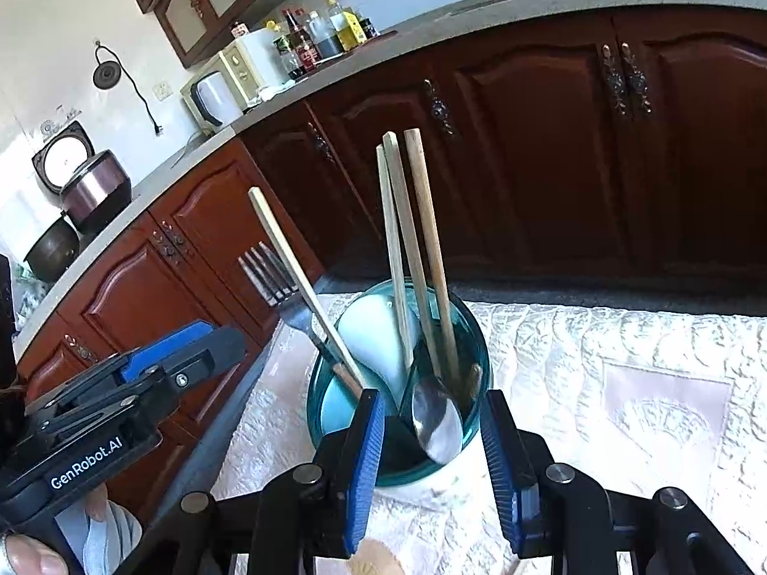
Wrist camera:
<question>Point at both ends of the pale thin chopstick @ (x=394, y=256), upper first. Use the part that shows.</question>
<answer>(x=381, y=144) and (x=409, y=368)</answer>
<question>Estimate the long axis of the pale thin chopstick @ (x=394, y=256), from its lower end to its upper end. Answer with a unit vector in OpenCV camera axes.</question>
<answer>[-0.13, -0.92, -0.36]</answer>
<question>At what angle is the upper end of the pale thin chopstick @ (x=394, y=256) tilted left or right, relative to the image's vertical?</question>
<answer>Left by 7 degrees</answer>
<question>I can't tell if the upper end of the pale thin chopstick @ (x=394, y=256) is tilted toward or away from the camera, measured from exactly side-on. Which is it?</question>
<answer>Toward the camera</answer>
